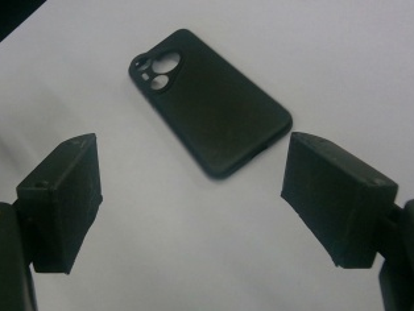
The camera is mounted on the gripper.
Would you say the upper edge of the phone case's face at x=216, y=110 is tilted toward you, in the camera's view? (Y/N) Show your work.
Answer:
Normal (right, down, forward): x=-0.23, y=-0.45, z=-0.86
Result: N
